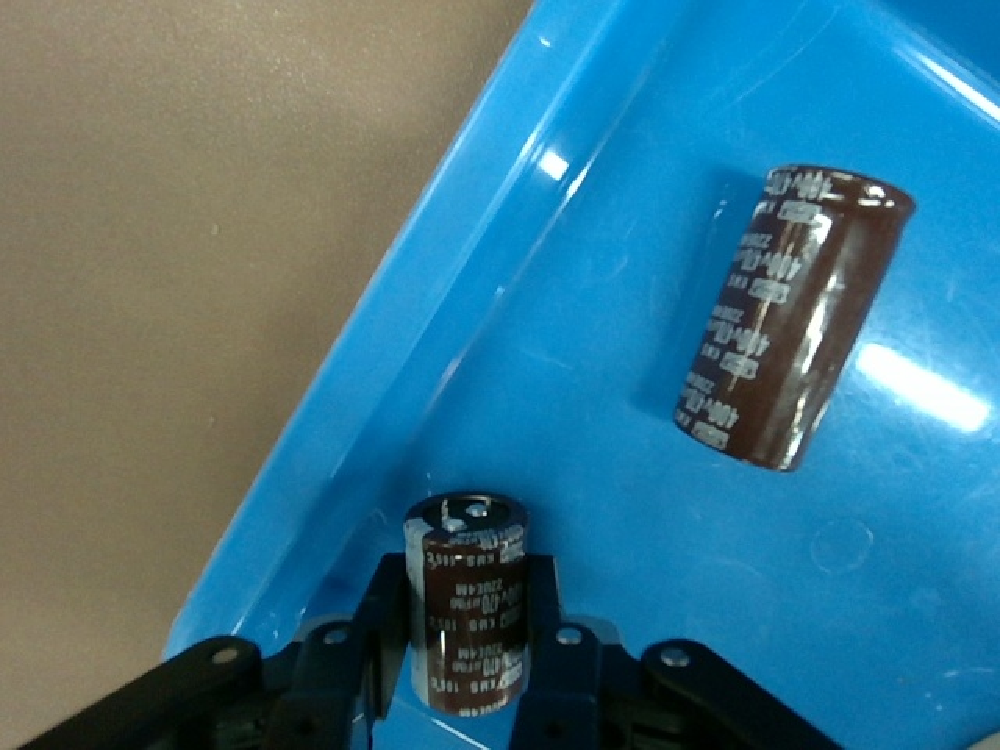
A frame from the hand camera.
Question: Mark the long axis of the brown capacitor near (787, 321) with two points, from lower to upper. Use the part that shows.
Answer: (731, 455) and (849, 172)

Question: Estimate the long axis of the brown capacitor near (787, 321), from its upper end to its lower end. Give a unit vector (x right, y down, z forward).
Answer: (-0.31, 0.93, 0.19)

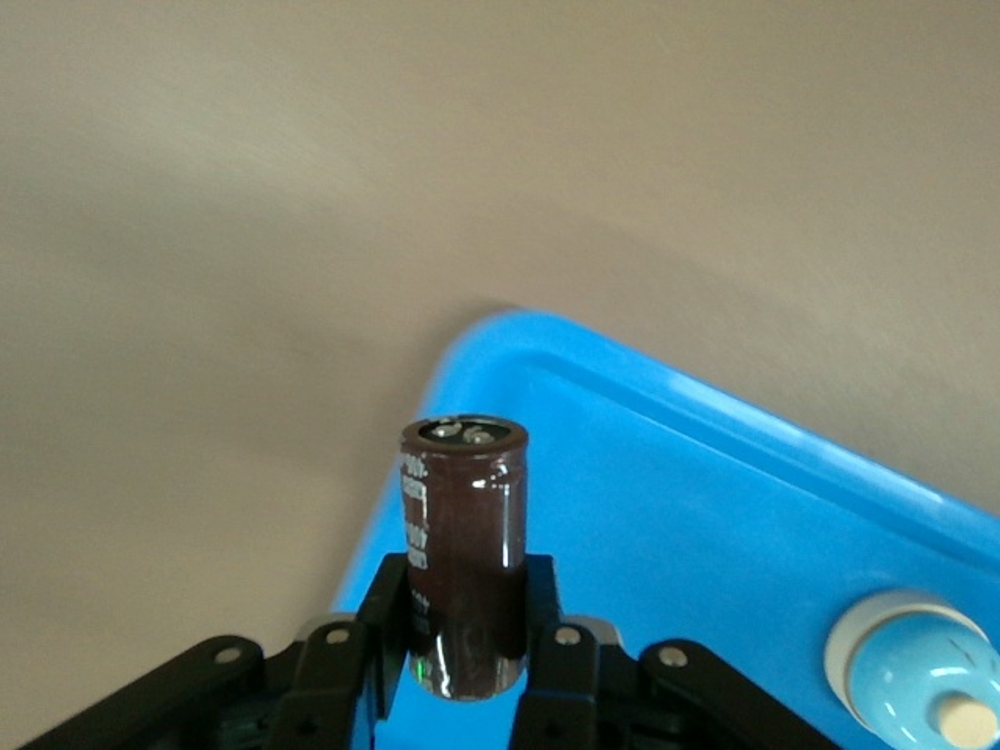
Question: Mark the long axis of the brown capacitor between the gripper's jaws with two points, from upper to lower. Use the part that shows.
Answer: (463, 416) and (468, 699)

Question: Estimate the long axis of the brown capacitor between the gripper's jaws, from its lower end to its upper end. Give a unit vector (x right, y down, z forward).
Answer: (-0.01, -0.99, -0.17)

